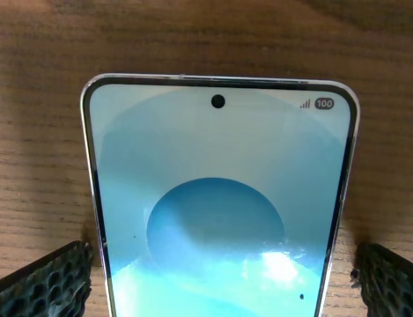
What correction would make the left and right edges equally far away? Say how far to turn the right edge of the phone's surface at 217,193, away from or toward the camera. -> turn it away from the camera by 2 deg
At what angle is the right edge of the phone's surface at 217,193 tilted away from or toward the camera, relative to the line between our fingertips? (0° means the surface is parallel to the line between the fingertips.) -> toward the camera by 1 deg
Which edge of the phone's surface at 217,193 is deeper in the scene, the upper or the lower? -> the lower edge
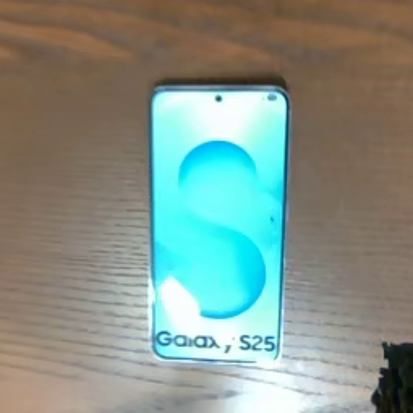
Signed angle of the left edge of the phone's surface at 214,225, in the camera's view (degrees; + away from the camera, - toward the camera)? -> -1
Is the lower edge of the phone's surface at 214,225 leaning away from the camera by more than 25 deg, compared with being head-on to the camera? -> no
